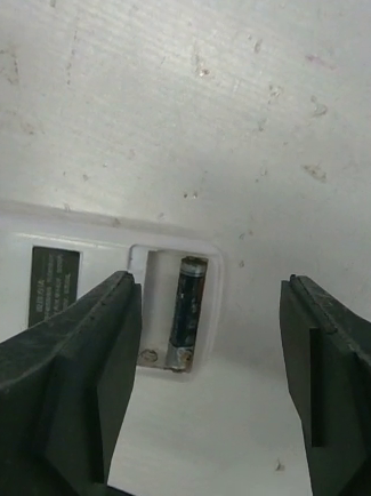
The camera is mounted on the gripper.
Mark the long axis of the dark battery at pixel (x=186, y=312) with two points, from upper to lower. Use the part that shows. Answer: (x=194, y=257) and (x=178, y=370)
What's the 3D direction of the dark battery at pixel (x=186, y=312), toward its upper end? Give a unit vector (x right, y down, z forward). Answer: [0.13, -0.96, -0.24]
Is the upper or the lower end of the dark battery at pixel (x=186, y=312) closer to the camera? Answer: Upper.
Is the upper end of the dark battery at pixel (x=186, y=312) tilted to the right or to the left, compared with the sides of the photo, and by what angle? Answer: 8 degrees right.
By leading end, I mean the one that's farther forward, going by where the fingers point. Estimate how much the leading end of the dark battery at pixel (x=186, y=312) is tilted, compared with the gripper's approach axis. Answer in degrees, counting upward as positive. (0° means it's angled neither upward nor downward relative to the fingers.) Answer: 51
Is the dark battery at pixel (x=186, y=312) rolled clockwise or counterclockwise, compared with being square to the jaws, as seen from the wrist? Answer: CW.
